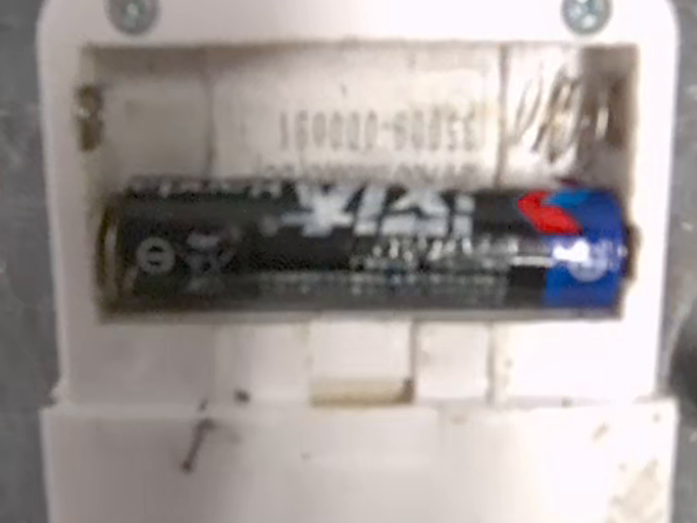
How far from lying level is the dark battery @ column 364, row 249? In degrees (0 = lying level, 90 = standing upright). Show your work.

Ends: left column 97, row 247; right column 633, row 251
Axis, right to left (right, down, forward): x=-1.00, y=-0.01, z=0.01
Up: x=-0.33, y=0.13, z=-0.93
Result: 19 degrees

